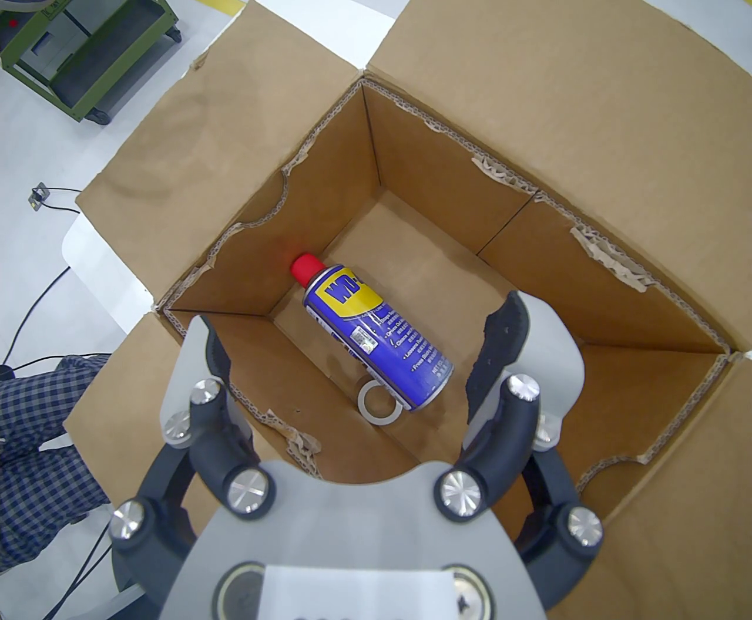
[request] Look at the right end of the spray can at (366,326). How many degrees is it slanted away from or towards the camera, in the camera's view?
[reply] 9° towards the camera
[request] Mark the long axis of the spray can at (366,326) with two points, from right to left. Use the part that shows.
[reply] (437,394) and (296,259)
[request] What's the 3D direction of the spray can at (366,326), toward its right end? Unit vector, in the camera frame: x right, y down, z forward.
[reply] [0.72, 0.68, -0.15]
